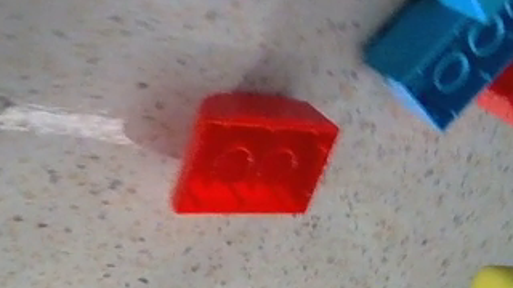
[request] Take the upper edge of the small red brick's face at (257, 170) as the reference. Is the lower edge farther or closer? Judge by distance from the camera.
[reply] farther
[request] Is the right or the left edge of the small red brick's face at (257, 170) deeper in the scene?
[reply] the right edge
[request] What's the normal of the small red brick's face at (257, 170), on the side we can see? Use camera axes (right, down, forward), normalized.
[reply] x=0.50, y=0.46, z=-0.74
